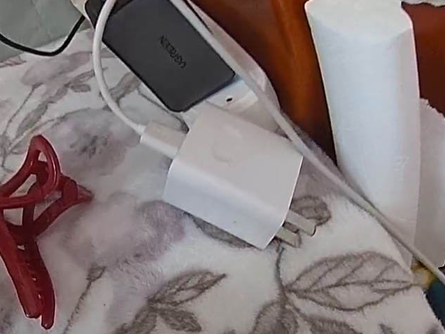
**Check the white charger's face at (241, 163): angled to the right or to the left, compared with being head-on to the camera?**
To the right

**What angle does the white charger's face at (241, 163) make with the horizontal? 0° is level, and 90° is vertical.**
24°

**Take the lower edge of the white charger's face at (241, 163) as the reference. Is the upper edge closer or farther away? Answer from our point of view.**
Farther away

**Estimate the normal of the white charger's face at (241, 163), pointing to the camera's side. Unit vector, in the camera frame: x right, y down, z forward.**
[0.25, -0.60, -0.76]

